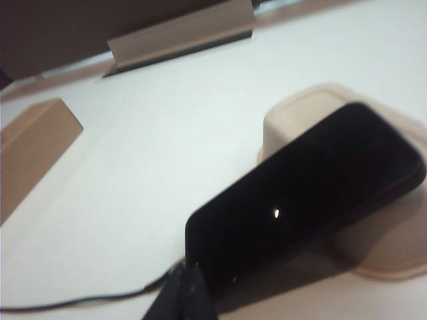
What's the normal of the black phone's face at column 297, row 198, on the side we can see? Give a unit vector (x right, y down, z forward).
x=-0.63, y=-0.54, z=-0.56
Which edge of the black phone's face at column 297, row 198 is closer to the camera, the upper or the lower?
The lower edge.
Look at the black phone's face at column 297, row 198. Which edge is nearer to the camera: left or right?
The right edge.
